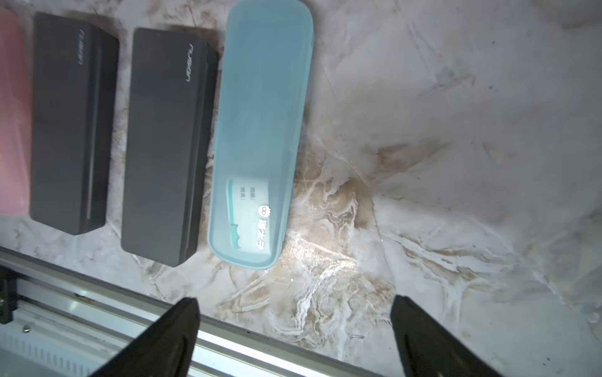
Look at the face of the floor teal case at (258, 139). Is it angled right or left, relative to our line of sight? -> left
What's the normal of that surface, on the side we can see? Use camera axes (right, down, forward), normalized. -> [-0.16, 0.13, -0.98]
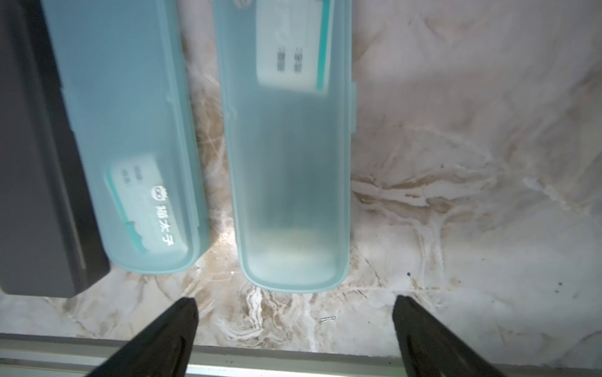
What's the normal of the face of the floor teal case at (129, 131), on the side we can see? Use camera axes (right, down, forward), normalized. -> [-0.08, 0.21, -0.98]
